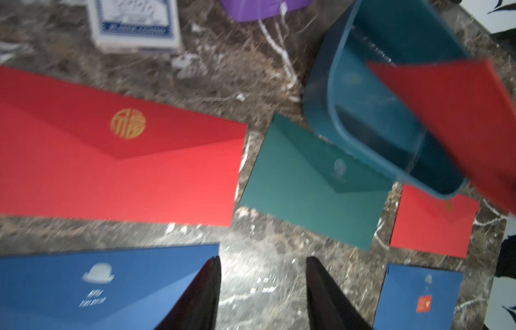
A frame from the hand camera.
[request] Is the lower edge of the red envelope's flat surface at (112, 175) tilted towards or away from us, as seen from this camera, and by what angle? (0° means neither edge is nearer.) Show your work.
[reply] Normal (right, down, forward): (0.30, 0.11, -0.95)
Result: 10 degrees away from us.
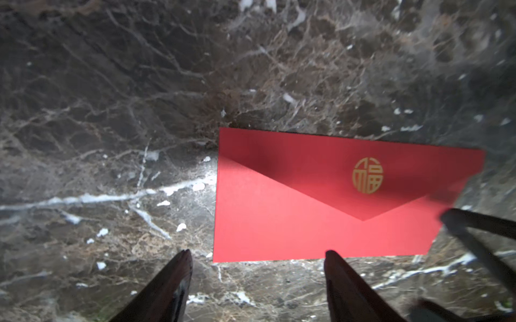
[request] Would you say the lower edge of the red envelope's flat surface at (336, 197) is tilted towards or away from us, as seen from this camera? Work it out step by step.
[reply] Normal (right, down, forward): (0.15, 0.39, -0.91)
Result: Away from us.
